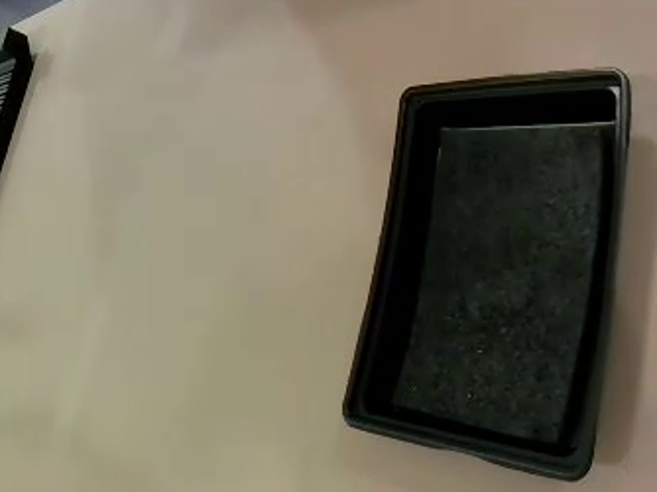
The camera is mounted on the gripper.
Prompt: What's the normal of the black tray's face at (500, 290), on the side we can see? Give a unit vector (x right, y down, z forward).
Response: (-0.58, -0.33, -0.74)

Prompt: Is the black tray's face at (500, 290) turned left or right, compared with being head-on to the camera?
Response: Left.

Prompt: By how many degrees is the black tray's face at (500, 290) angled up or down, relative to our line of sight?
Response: Up by 19°.

